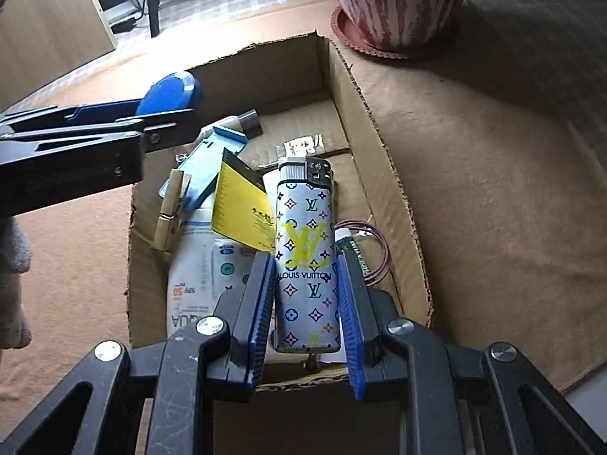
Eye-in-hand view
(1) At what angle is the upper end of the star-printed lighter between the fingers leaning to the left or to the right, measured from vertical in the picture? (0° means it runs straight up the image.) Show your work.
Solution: Ends: upper (301, 156); lower (308, 353)
Result: left by 2 deg
